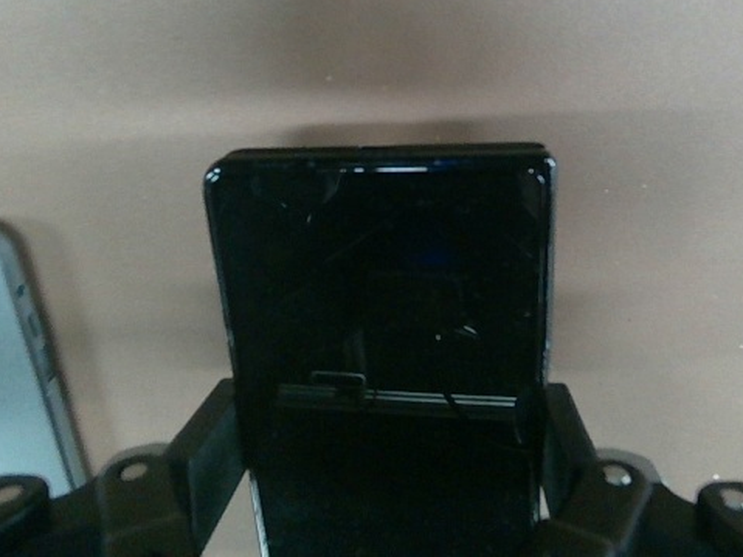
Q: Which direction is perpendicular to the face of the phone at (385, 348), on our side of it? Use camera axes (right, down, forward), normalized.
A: (-0.13, 0.43, -0.89)
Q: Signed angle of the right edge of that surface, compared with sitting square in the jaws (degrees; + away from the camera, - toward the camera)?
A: -2
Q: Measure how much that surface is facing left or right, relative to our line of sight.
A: 7 deg left.
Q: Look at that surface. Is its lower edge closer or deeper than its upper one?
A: Deeper.
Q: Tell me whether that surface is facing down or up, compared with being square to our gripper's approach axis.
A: Down.
